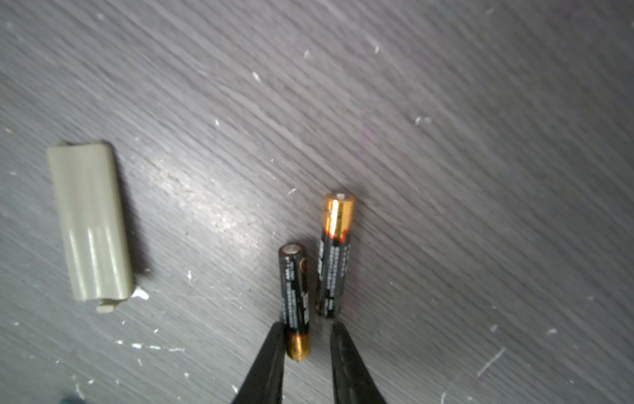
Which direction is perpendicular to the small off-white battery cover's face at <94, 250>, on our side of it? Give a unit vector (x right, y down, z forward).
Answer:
x=0.02, y=0.07, z=-1.00
